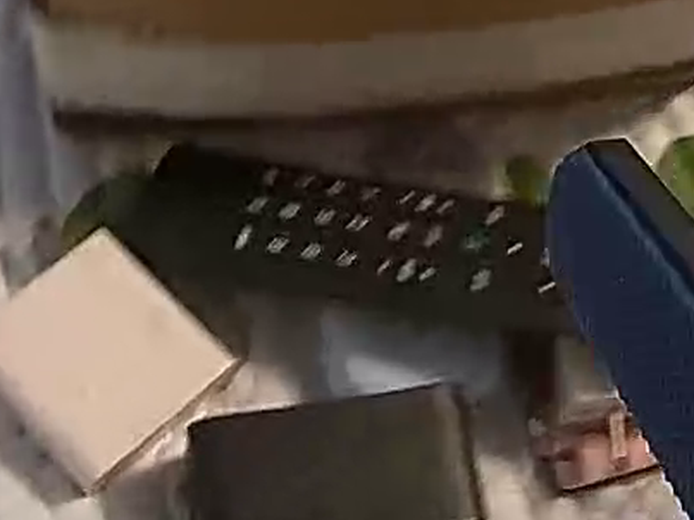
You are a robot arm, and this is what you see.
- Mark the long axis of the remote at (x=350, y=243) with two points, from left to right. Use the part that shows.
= (x=120, y=198) and (x=581, y=277)
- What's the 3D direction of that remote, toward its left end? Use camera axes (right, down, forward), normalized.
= (-0.97, -0.19, 0.15)
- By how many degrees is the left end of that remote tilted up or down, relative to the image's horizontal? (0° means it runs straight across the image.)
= Up by 10°.
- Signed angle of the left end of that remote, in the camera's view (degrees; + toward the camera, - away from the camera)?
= -9
